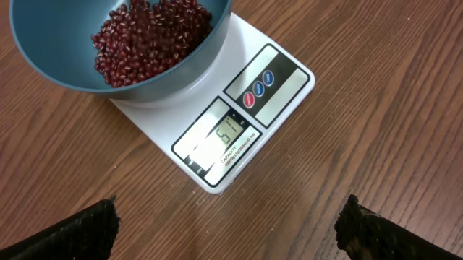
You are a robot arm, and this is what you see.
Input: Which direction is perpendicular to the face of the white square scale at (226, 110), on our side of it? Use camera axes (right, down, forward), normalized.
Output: [-0.04, -0.17, -0.98]
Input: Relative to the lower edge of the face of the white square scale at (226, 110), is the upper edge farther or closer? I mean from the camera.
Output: farther
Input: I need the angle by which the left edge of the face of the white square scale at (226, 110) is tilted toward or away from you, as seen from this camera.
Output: 4 degrees away from me
